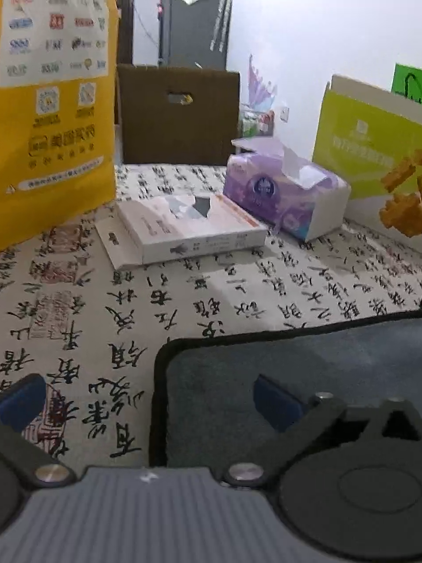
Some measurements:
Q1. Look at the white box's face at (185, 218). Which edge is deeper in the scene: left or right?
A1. Right.

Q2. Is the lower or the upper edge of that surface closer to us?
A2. Lower.

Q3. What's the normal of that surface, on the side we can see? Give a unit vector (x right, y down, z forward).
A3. [0.15, -0.79, -0.60]

